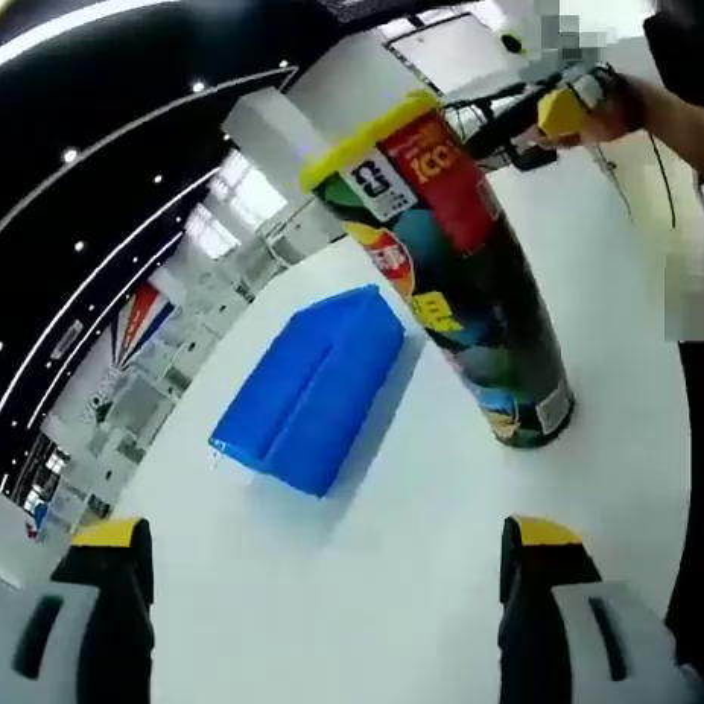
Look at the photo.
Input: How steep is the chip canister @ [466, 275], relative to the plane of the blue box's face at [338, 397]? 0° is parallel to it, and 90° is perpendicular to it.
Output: 2 degrees
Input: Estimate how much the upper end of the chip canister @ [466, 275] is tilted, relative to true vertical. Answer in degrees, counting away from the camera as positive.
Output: 0
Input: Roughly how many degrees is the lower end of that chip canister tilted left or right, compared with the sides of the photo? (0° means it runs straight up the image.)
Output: right by 29 degrees
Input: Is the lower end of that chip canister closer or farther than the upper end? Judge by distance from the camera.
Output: farther
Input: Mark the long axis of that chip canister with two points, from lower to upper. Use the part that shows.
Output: [538, 446] and [360, 123]
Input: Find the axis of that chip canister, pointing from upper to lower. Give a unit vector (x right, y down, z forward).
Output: x=0.59, y=0.66, z=0.47
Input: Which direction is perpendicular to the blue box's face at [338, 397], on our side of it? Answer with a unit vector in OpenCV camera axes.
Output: x=0.67, y=-0.03, z=-0.74
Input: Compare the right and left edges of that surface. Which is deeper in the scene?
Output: right
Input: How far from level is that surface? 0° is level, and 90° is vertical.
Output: 87 degrees
